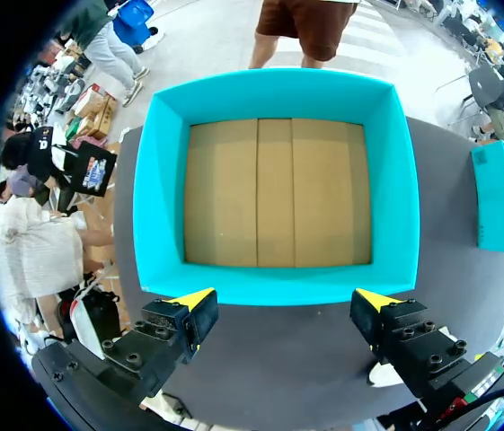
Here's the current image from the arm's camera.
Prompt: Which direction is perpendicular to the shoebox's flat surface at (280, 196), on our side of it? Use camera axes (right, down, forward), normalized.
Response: x=-0.17, y=-0.01, z=-0.99

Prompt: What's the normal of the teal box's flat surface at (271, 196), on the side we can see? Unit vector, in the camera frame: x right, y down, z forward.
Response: x=-0.17, y=-0.01, z=-0.99

